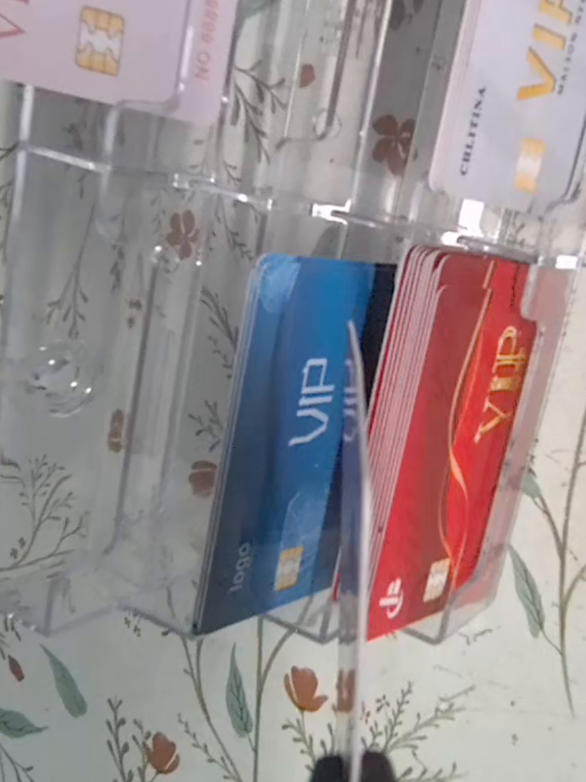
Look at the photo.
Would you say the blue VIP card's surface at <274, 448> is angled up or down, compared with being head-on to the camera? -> Down.
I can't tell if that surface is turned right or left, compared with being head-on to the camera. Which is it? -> Right.
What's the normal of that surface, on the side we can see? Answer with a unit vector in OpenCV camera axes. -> (0.63, 0.34, -0.70)
